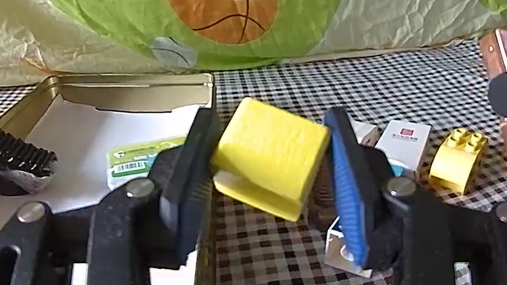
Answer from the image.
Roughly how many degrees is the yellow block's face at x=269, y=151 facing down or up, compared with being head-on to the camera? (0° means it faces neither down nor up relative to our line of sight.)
Up by 17 degrees
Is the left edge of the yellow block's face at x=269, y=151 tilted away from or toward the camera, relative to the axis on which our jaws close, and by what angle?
Toward by 1 degree
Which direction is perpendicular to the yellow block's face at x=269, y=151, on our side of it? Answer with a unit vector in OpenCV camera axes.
[-0.02, -0.32, -0.95]
